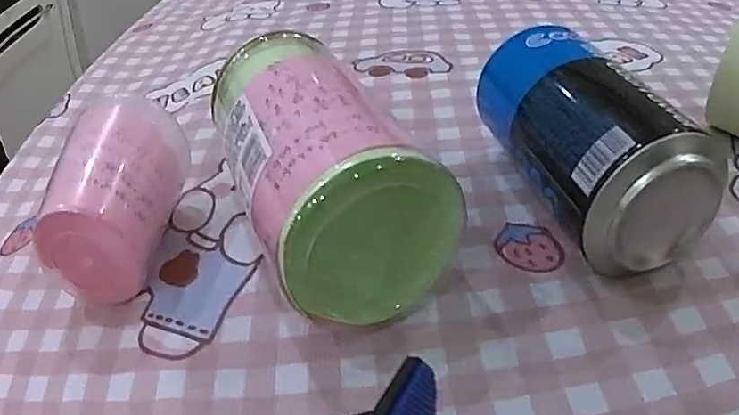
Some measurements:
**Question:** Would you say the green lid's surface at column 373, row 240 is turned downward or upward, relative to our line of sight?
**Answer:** downward

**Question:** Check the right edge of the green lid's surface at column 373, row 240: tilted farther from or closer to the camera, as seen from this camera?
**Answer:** farther from the camera

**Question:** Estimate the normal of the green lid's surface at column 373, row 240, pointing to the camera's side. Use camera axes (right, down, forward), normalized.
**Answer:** (0.42, 0.47, -0.78)

